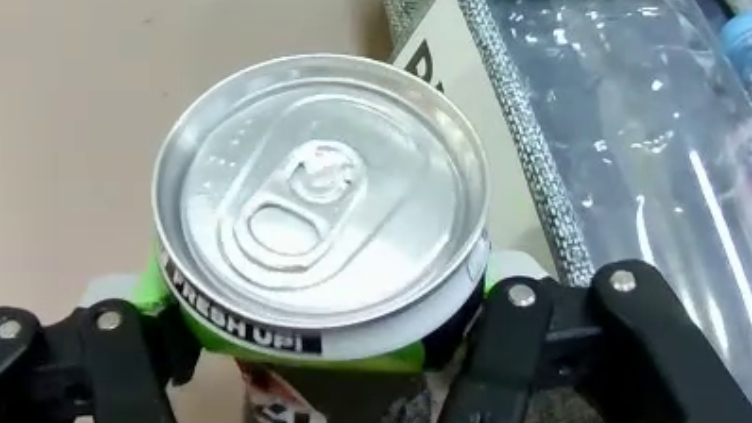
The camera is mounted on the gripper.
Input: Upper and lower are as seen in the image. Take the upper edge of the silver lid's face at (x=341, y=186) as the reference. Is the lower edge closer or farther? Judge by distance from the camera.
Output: closer
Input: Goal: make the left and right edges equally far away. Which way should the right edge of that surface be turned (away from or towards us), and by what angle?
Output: 0°
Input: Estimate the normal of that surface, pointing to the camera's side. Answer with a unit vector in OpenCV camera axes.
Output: (0.05, -0.45, -0.89)
